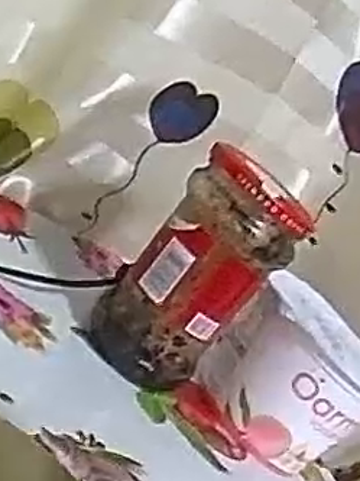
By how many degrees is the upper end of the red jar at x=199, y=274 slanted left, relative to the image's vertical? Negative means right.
-38
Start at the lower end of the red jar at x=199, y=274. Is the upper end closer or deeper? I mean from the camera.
closer
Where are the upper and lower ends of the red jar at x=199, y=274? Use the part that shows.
x=274, y=176 and x=120, y=372
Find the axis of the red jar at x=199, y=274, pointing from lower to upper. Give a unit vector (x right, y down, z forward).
x=0.61, y=-0.76, z=-0.23
